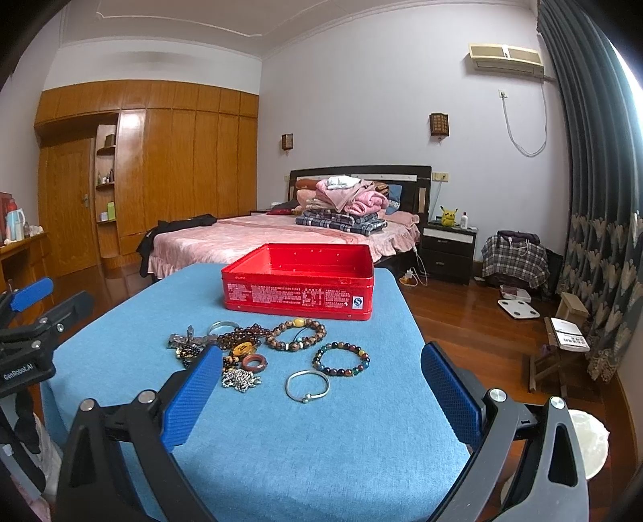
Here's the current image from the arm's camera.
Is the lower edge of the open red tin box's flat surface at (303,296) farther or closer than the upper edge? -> farther
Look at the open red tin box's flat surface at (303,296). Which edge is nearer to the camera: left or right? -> the right edge
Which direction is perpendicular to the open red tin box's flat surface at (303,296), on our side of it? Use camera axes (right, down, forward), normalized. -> x=-0.15, y=0.24, z=-0.96
